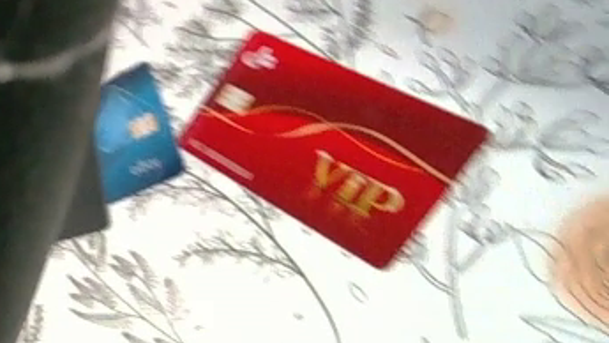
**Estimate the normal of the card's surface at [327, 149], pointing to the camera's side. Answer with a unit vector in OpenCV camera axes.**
x=-0.29, y=-0.23, z=-0.93

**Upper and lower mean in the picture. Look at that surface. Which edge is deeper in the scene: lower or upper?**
upper

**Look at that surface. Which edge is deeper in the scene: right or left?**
left

